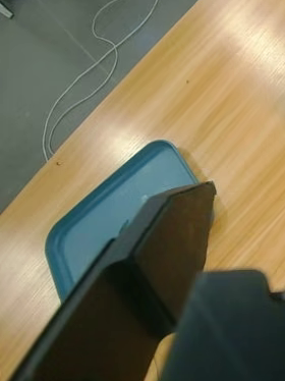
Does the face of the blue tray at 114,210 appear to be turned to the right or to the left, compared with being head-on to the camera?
To the left.
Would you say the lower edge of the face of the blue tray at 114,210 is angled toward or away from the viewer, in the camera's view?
Toward the viewer.
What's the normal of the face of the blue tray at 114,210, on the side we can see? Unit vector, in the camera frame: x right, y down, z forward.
(-0.70, -0.29, -0.66)
